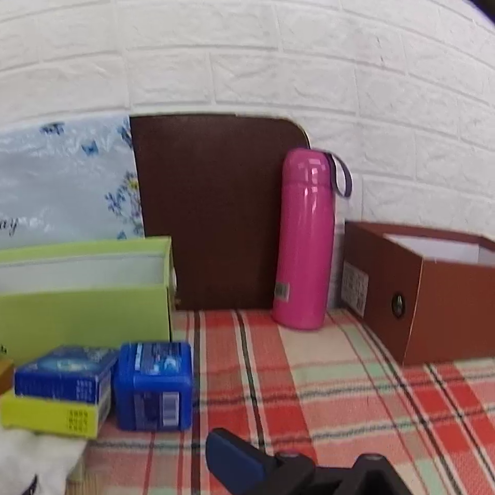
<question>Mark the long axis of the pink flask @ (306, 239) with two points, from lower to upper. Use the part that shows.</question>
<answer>(292, 328) and (313, 149)</answer>
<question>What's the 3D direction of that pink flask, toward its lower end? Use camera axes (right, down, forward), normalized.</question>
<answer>(-0.14, 0.99, 0.03)</answer>
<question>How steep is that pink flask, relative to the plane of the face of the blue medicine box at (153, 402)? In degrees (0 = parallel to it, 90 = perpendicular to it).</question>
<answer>13 deg</answer>
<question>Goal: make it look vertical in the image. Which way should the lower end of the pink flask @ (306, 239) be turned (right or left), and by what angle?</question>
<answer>turn it right by 7 deg</answer>
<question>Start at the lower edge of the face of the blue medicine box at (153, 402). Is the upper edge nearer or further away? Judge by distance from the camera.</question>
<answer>nearer</answer>
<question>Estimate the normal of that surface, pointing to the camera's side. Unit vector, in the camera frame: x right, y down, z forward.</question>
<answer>(0.20, 0.27, -0.94)</answer>
